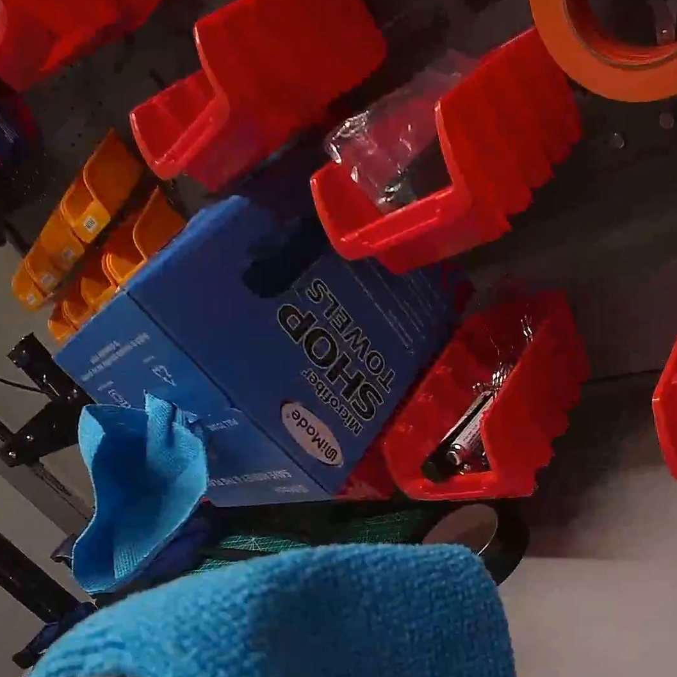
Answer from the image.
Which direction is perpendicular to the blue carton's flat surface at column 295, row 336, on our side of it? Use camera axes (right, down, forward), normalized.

x=0.58, y=-0.21, z=-0.79

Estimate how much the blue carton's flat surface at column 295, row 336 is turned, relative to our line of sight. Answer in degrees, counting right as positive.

33

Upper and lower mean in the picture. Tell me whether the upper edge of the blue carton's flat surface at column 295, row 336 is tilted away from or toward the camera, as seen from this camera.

away

